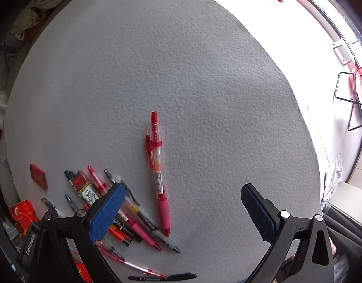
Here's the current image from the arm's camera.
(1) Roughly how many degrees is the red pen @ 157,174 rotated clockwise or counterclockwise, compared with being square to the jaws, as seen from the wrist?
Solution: 6° CCW
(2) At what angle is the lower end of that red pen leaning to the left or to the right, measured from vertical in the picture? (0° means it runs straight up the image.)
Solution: 8° right
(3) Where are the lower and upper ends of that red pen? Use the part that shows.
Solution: 168,236 and 150,111
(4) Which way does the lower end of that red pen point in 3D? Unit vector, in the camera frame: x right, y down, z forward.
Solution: [0.11, 0.99, 0.03]
